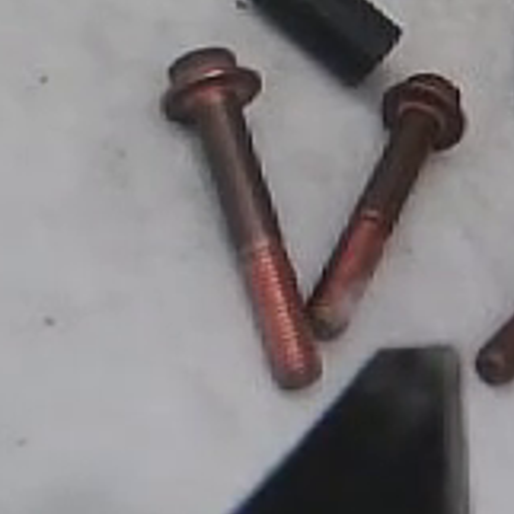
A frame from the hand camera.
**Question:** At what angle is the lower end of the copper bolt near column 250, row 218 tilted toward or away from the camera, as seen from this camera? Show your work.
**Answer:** Ends: lower column 302, row 387; upper column 199, row 50
Axis, upper to lower (right, down, forward): x=0.28, y=0.88, z=-0.40
Result: 25° toward

